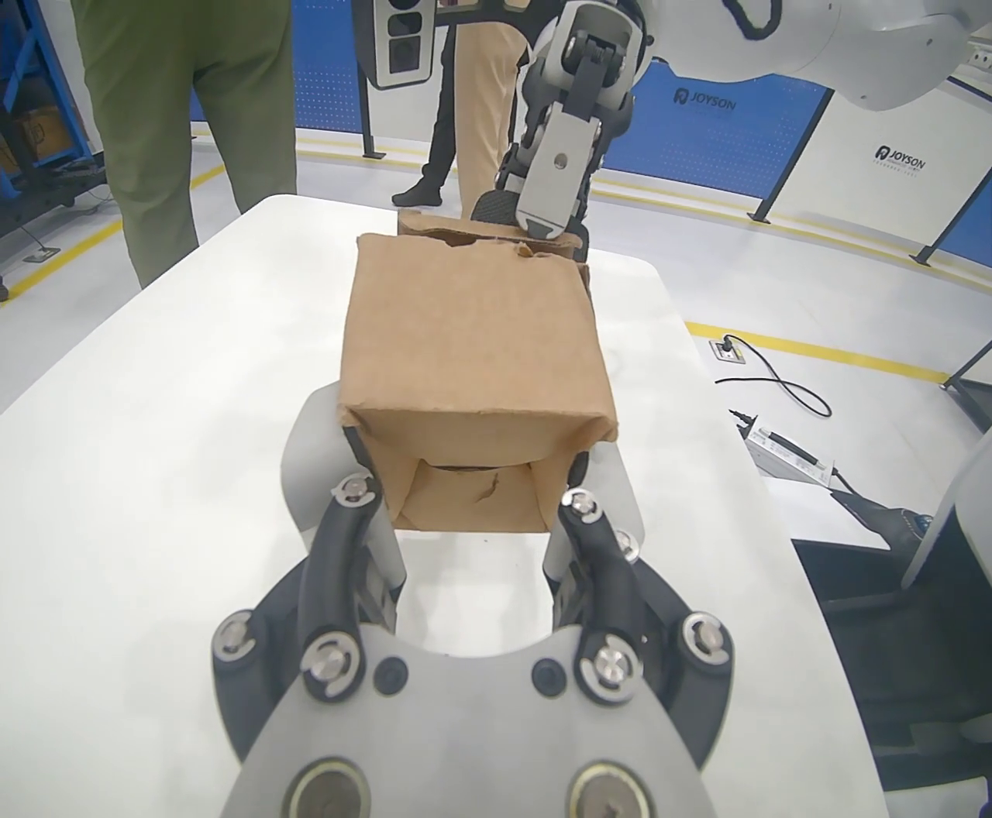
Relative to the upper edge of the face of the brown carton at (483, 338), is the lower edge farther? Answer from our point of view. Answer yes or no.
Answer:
No.
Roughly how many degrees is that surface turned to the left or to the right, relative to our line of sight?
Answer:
To the right by 7°.
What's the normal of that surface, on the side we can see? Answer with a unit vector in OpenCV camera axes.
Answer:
[0.12, -0.49, -0.86]
